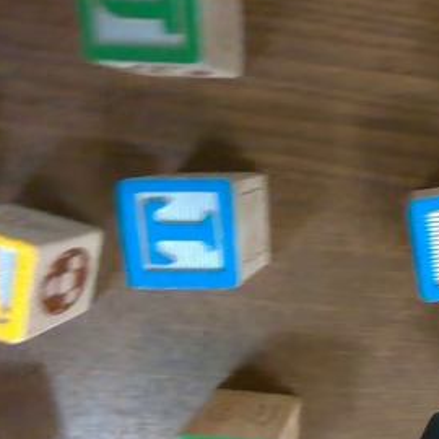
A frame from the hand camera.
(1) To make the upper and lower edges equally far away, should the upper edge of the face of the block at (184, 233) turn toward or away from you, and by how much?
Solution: turn it 11 degrees away from me
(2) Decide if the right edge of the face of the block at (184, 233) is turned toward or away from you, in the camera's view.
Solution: toward
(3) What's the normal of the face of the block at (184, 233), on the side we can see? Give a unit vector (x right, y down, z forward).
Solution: (-0.35, 0.15, -0.92)
